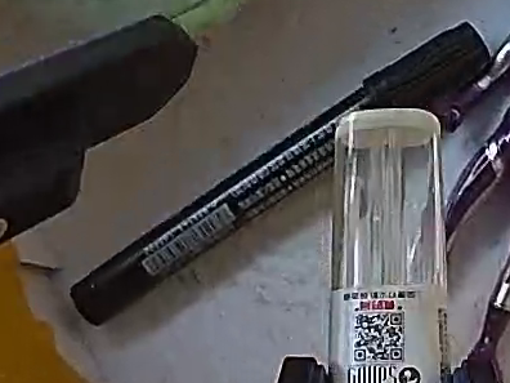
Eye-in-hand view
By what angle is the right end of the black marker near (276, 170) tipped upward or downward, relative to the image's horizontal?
up by 36°
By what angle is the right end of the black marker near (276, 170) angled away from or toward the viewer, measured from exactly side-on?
toward by 3°
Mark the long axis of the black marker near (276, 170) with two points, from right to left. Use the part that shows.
(476, 30) and (80, 313)
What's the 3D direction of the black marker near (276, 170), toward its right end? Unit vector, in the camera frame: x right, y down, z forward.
x=0.81, y=-0.58, z=-0.08
